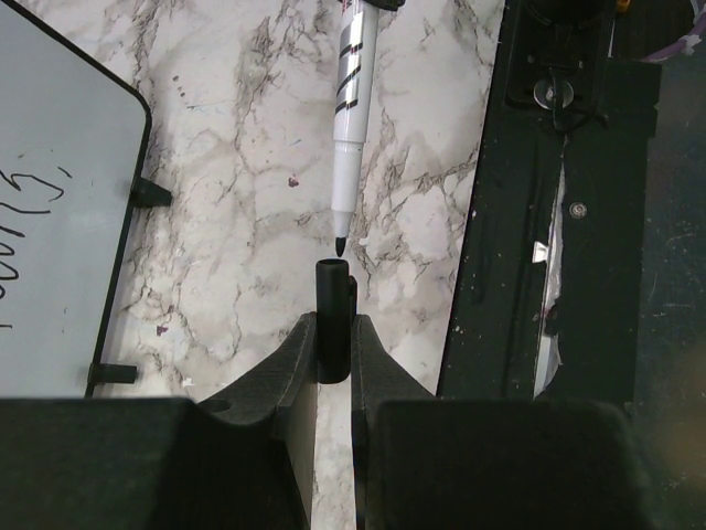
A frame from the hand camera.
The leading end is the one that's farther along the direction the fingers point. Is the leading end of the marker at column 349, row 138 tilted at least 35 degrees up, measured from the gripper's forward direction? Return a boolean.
True
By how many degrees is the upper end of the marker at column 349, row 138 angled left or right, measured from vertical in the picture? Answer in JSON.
{"direction": "right", "degrees": 5}
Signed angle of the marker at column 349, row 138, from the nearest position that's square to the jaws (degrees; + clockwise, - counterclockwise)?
6
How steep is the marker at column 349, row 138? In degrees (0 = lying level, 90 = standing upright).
32 degrees
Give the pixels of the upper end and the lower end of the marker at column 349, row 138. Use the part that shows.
column 361, row 0 and column 339, row 256
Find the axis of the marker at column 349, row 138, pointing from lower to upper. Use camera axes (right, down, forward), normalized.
[0.09, -0.95, -0.29]
